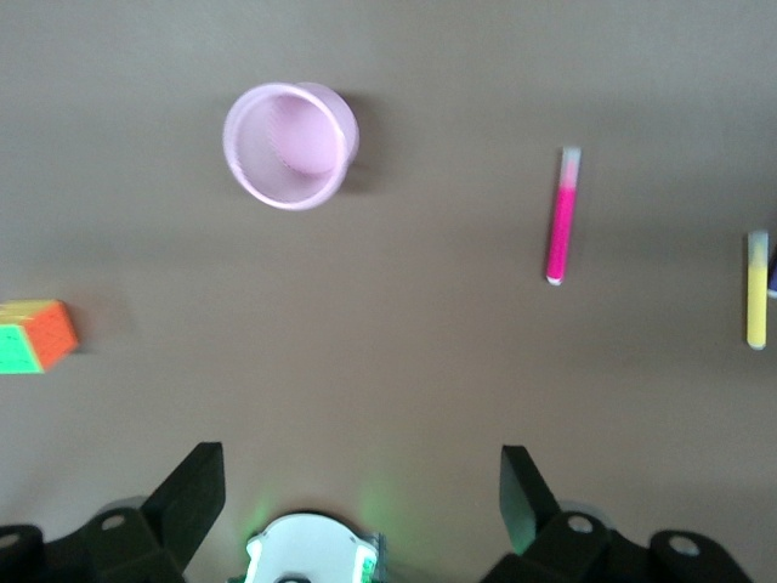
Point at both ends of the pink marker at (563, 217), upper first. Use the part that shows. (572, 147) and (553, 284)
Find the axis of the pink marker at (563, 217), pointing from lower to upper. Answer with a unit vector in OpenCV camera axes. [-0.01, -0.92, -0.39]
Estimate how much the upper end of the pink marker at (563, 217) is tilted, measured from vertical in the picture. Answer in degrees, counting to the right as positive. 8
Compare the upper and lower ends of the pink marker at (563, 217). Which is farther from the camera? Lower.
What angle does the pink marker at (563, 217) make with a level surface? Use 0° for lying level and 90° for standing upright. 3°.
